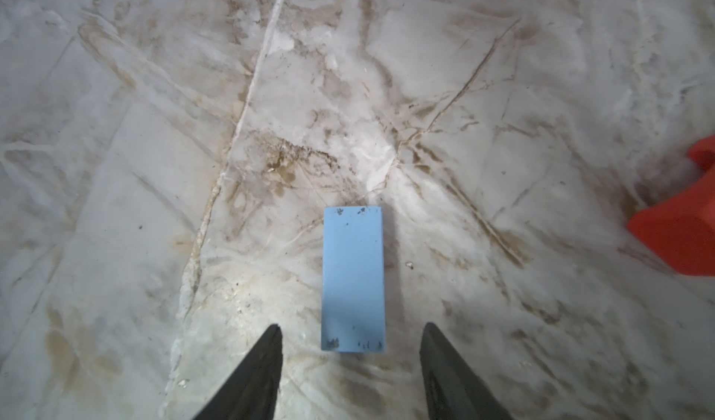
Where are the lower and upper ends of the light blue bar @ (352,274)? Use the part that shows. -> (352,352) and (353,206)
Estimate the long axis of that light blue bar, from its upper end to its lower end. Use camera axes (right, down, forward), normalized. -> (0.00, 0.98, -0.18)
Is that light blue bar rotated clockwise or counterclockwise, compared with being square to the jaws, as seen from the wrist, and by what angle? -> CW by 1 deg
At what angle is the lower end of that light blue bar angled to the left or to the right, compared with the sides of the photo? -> 0 deg
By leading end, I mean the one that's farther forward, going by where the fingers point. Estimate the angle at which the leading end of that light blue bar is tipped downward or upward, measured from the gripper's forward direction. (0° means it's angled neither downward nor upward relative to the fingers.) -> up by 49 deg
